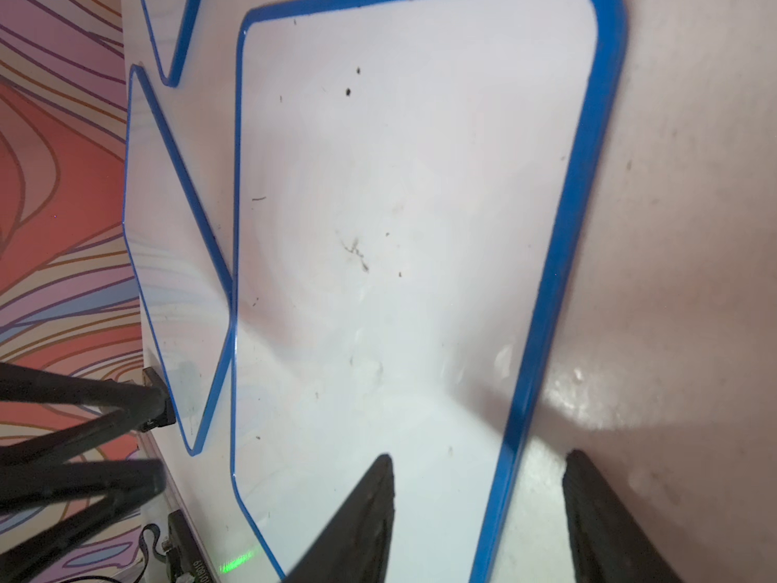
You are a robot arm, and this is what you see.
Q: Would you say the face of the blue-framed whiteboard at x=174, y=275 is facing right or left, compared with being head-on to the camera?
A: left
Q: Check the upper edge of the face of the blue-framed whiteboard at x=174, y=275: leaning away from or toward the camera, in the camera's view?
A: toward
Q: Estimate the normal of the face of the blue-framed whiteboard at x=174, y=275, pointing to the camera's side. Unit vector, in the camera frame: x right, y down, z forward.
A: (-0.79, 0.13, -0.61)
